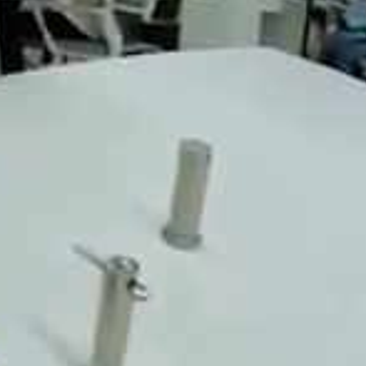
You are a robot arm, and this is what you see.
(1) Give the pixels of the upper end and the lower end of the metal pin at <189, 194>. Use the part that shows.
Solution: <197, 140> and <179, 248>
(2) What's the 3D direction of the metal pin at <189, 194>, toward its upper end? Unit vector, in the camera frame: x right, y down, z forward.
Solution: x=0.16, y=-0.90, z=-0.39
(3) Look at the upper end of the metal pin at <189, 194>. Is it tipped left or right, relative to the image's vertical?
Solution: right
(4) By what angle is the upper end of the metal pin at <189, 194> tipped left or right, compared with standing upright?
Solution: 0°
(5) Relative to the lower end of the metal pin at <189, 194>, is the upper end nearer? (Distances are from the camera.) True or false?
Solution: true
